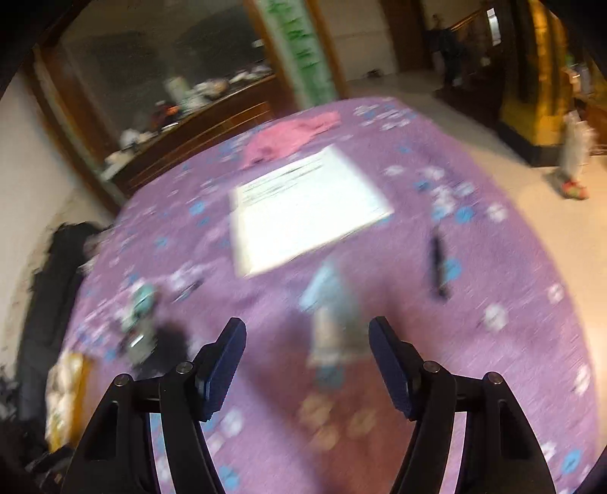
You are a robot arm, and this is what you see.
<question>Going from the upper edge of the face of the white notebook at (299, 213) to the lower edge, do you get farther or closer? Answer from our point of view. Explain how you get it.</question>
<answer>Normal (right, down, forward): x=-0.31, y=-0.61, z=-0.73
Result: Closer</answer>
